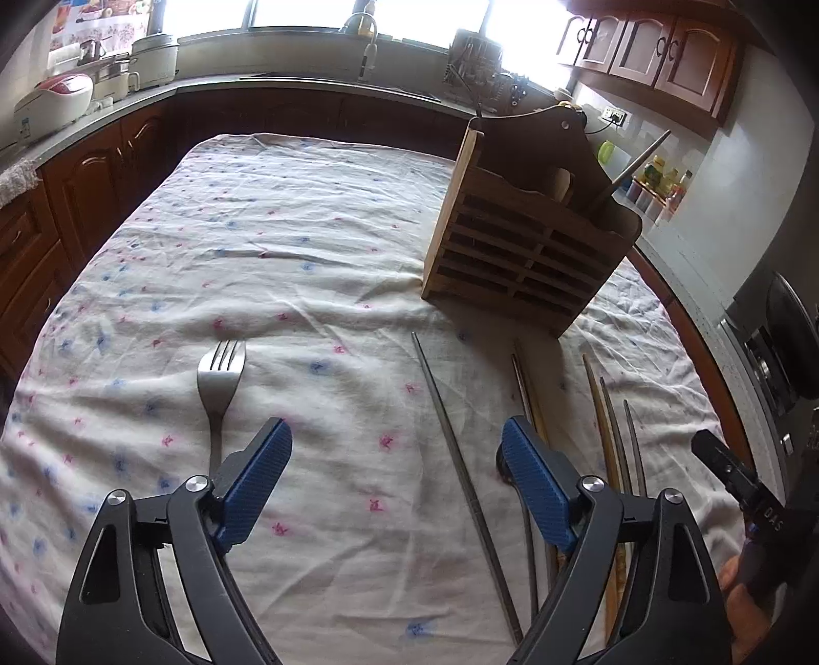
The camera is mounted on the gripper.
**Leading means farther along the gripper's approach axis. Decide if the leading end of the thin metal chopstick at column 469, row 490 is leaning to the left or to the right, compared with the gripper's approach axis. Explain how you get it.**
Ends: upper column 412, row 332; lower column 519, row 643
Axis, lower to upper (right, down, forward): x=-0.28, y=-0.77, z=0.57
Fingers: x=-0.06, y=-0.25, z=0.97
Result: Left.

